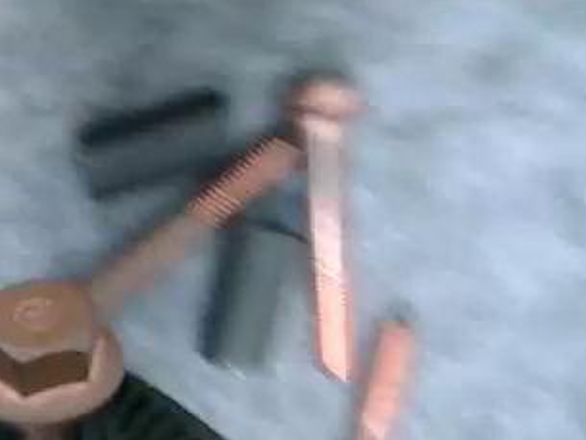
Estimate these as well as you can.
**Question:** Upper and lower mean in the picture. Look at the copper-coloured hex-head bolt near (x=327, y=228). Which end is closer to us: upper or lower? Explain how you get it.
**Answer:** Ends: upper (x=318, y=76); lower (x=336, y=381)
Axis, lower to upper (right, down, forward): x=-0.07, y=-0.94, z=-0.33
Result: Upper.

